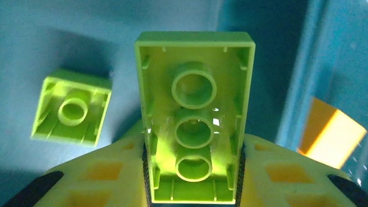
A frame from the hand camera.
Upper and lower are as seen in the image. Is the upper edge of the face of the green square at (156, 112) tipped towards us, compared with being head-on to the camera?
Yes
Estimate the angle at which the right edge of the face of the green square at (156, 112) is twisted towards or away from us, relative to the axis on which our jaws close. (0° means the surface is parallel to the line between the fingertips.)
1° away
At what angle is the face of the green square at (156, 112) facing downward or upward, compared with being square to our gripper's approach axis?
8° up
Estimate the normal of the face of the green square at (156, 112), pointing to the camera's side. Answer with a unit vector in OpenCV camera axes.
(-0.03, 0.49, -0.87)
